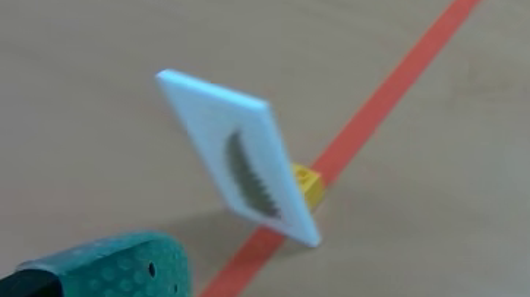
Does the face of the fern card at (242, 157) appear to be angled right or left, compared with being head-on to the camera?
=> Left
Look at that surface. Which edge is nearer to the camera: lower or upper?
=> Upper
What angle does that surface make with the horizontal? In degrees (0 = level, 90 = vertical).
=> 87 deg
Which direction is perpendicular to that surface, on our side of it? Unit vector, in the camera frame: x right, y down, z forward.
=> x=-0.56, y=0.69, z=-0.47
